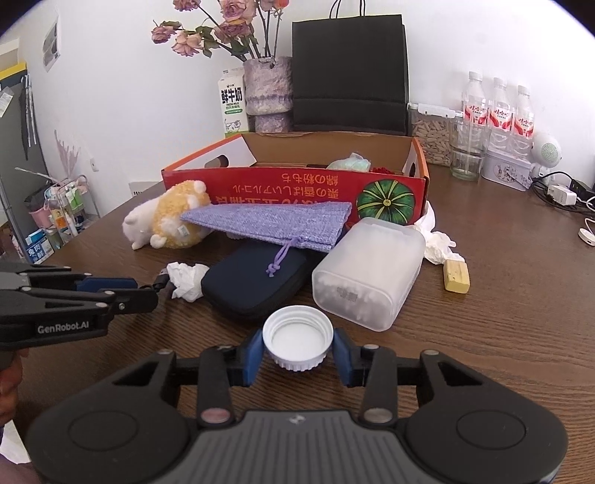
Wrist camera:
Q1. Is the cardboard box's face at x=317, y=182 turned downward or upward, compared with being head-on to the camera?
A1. down

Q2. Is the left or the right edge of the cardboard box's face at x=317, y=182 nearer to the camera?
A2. right

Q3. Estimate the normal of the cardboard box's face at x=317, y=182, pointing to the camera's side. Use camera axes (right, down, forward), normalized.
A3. (-0.32, 0.56, -0.76)

